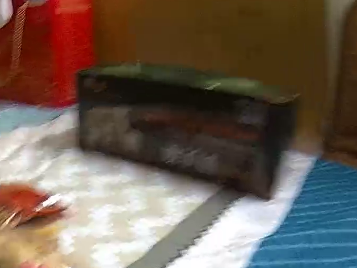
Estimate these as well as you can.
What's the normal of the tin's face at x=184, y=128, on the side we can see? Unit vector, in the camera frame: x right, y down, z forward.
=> x=-0.40, y=0.19, z=-0.90
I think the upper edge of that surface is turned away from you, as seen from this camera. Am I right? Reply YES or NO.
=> NO
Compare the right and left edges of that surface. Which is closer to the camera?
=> the right edge
